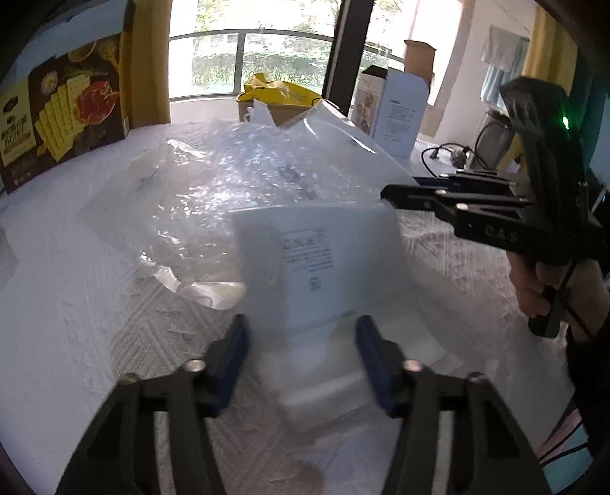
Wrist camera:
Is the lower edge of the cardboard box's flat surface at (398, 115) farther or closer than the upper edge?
farther

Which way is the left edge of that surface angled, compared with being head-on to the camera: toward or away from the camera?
toward

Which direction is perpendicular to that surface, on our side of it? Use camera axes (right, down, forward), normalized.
(0.25, 0.68, -0.69)

